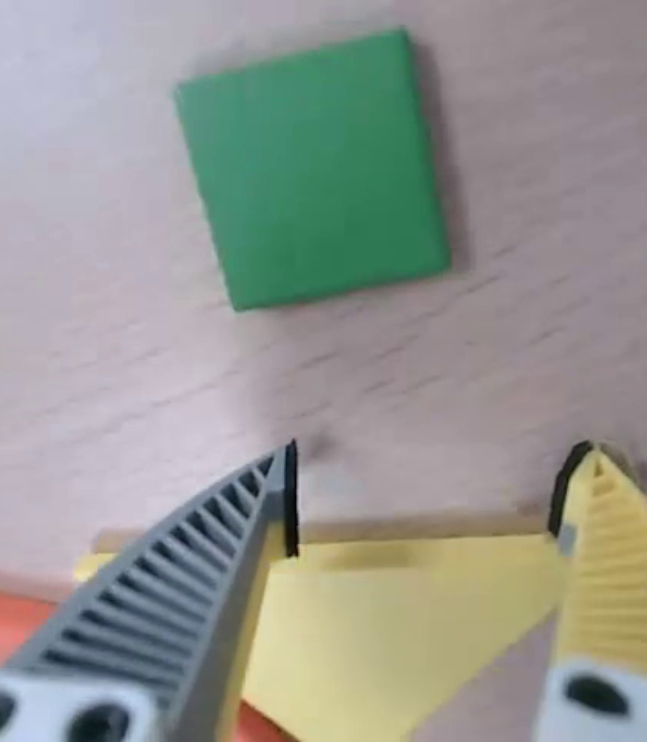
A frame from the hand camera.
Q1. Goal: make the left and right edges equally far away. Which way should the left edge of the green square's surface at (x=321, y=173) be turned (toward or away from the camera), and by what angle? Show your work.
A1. Normal (right, down, forward): x=-0.09, y=0.33, z=-0.94
Result: turn it 5° toward the camera

